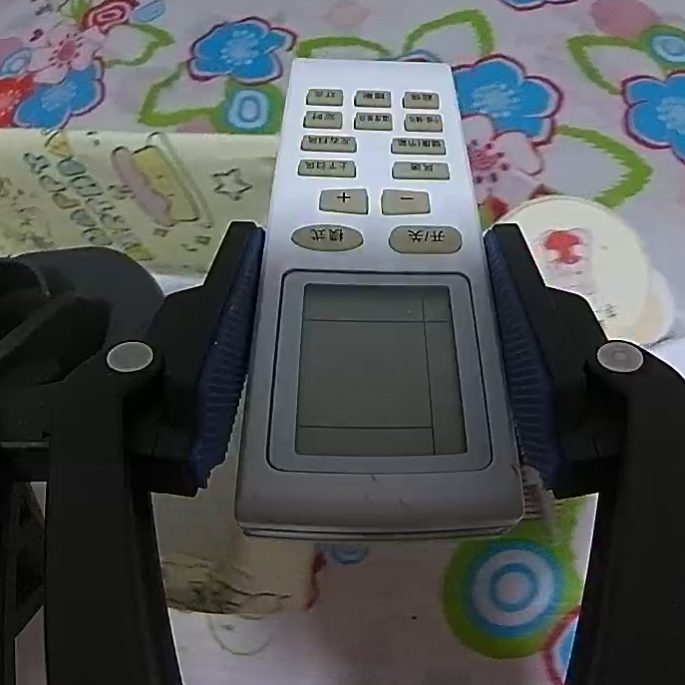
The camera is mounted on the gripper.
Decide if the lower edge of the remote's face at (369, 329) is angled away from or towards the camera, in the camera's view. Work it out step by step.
Normal (right, down, forward): x=0.00, y=-0.48, z=-0.88
Result: towards the camera
